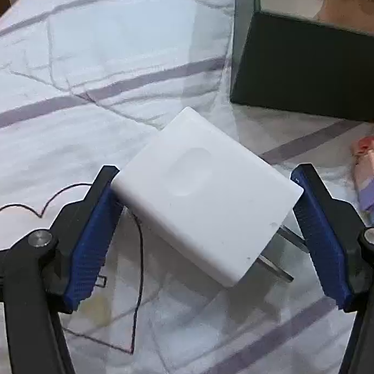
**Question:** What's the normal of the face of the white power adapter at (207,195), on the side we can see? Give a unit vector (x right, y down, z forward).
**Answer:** (0.02, -0.31, -0.95)

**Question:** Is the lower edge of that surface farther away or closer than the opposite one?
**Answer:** closer

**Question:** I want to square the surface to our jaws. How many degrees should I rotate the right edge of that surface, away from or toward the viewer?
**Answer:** turn it 3° toward the viewer

